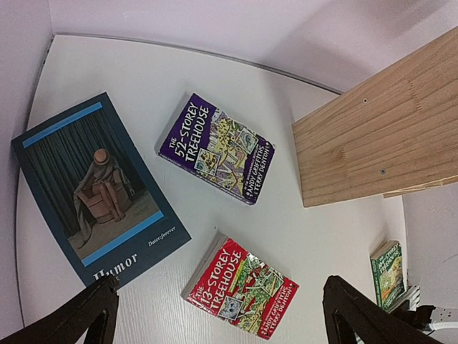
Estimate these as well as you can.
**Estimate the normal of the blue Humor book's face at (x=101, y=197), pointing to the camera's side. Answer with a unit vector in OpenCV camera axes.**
(0.43, -0.21, -0.88)

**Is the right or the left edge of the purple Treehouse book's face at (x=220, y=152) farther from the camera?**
The right edge.

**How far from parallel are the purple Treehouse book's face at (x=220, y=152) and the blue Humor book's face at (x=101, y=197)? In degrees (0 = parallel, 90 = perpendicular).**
1°.

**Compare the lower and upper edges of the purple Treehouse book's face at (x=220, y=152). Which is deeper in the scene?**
The upper edge.

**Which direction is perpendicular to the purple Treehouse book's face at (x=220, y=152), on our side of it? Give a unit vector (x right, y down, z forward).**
(0.42, -0.19, -0.89)

